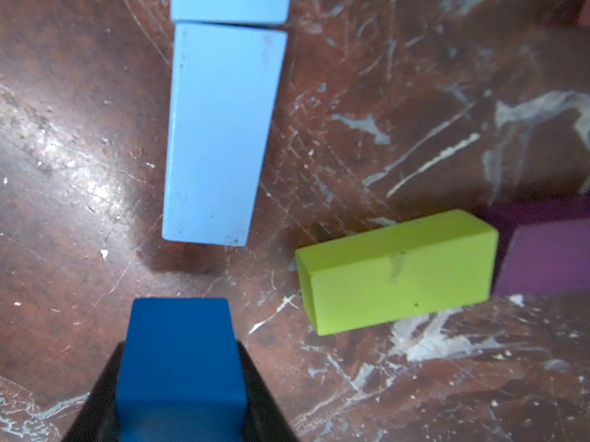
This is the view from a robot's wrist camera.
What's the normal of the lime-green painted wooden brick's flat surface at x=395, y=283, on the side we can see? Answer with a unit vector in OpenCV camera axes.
x=0.33, y=0.44, z=-0.84
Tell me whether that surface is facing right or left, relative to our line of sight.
Right
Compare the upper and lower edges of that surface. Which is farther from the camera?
The lower edge
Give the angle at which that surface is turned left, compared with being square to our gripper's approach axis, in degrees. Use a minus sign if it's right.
1
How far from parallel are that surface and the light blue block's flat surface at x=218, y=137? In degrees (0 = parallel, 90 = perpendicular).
3 degrees
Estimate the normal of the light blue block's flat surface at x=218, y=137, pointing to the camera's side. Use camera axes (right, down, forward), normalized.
x=0.31, y=0.49, z=-0.81
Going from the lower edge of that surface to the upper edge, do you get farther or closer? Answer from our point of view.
Closer
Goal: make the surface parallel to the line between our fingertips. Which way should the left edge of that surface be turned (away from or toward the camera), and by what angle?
Turn it toward the camera by 1 degree
